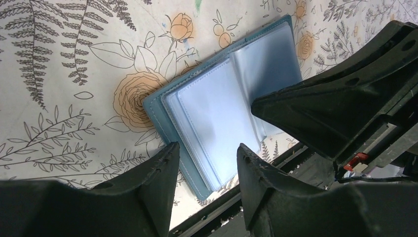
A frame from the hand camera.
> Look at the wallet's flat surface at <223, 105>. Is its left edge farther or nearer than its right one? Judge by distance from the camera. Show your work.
Normal (right, down, forward): x=0.57, y=0.20, z=-0.80
Result: nearer
